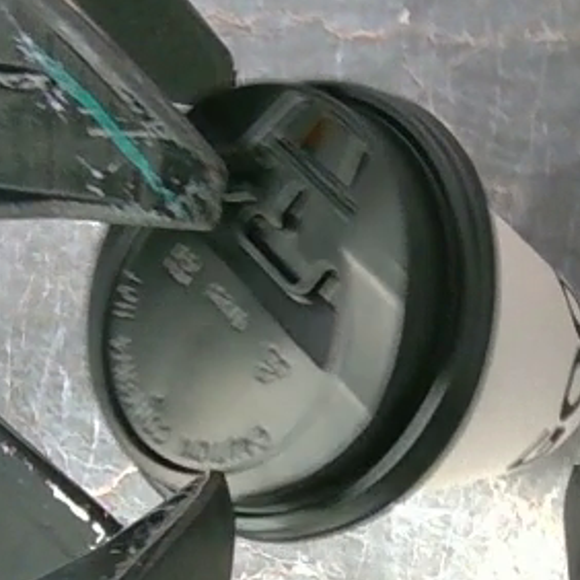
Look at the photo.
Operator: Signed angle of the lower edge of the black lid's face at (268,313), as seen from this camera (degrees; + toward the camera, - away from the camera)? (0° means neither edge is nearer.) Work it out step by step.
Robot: Normal (right, down, forward): [-0.60, -0.20, -0.78]
Result: 13
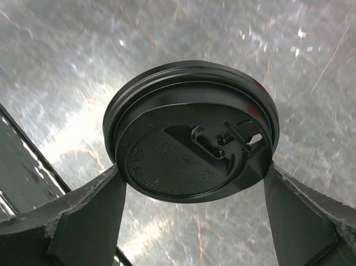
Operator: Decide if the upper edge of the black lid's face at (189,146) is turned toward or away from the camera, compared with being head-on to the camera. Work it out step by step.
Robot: Normal (right, down, forward): [0.03, 0.64, -0.77]
Result: toward
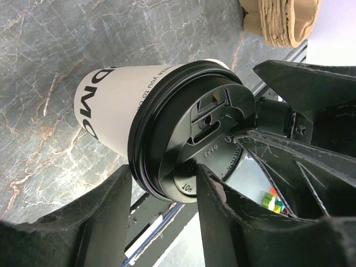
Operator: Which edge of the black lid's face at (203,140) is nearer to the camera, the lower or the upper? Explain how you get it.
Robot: Normal (right, down, forward): [0.63, 0.35, -0.69]
Result: upper
